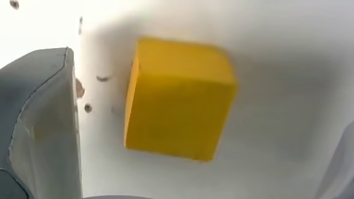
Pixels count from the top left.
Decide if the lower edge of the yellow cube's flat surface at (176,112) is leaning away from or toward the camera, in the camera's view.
Away.
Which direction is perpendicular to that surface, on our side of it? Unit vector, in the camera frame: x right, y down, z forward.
(0.07, 0.48, -0.88)
